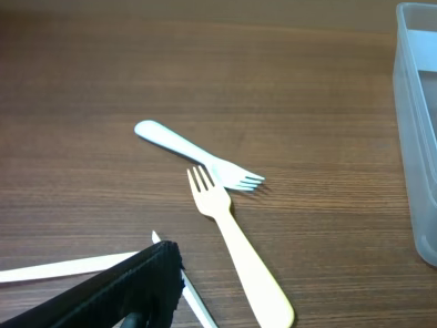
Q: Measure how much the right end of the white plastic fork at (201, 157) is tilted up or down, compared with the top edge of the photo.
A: Down by 29°.
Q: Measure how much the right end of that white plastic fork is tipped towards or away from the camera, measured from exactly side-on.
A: Towards the camera by 40°.
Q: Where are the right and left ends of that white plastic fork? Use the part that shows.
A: (258, 189) and (138, 122)
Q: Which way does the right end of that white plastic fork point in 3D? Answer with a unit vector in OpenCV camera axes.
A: x=0.69, y=0.41, z=-0.59
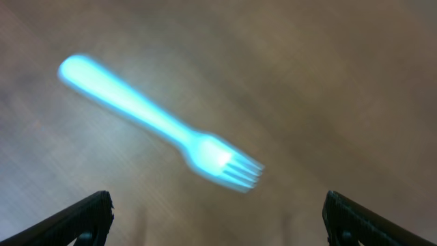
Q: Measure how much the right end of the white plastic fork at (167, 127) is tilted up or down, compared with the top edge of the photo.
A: Down by 33°.
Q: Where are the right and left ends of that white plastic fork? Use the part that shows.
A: (255, 184) and (64, 59)
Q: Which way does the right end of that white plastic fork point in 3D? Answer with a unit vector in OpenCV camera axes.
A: x=0.84, y=0.55, z=0.04
